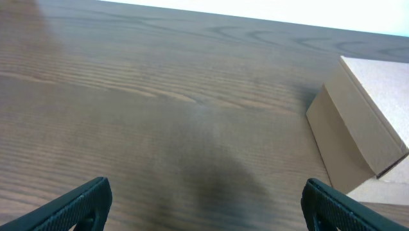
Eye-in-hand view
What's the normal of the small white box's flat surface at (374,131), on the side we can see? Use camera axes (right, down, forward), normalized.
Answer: x=-1.00, y=-0.06, z=0.01
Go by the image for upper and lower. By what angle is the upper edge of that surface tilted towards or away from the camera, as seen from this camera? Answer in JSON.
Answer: {"direction": "away", "degrees": 4}
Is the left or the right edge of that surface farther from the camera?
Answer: The left edge.
